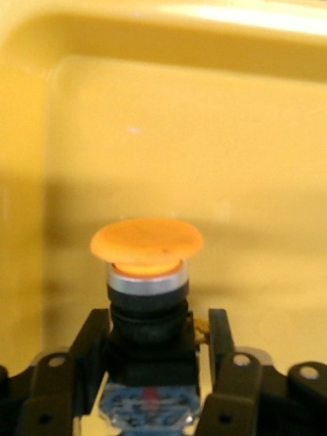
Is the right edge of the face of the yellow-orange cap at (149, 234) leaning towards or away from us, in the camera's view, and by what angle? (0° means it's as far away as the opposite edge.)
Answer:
away by 5 degrees
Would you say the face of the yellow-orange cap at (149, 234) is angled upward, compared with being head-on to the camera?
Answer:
yes
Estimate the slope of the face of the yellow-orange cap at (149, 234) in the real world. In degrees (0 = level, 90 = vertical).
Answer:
80 degrees
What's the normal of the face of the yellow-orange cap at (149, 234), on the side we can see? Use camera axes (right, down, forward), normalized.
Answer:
[0.06, -0.90, -0.43]
